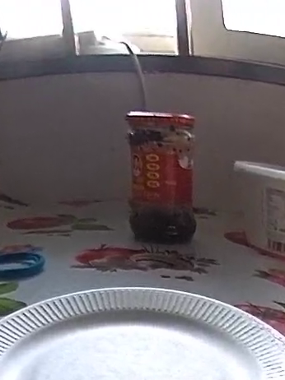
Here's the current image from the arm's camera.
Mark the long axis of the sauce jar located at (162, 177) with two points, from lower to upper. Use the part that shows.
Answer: (163, 244) and (160, 111)
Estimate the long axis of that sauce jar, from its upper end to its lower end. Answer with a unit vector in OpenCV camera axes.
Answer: (-0.01, 0.99, 0.15)
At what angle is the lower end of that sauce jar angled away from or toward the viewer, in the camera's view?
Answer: away by 7 degrees
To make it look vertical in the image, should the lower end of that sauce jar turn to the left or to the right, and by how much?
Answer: turn it left by 1 degree
